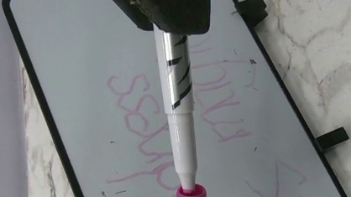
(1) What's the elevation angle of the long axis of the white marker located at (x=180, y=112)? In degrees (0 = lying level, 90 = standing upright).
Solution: 20 degrees
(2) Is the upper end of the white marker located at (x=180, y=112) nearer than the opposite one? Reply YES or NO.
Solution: YES
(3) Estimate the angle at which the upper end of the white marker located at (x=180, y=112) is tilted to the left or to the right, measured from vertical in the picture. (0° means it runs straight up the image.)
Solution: Left by 7 degrees
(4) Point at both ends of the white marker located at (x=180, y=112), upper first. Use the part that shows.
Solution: (x=169, y=25) and (x=189, y=191)
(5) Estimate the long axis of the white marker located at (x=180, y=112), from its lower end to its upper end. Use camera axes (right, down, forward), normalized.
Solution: [-0.11, -0.98, -0.16]
